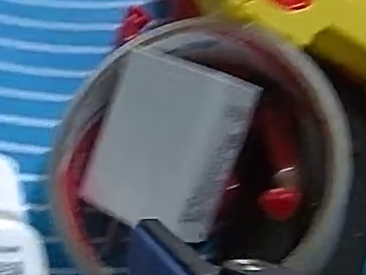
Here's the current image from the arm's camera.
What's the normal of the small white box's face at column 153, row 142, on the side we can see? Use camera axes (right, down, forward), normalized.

[-0.40, -0.13, -0.91]

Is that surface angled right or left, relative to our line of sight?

Left

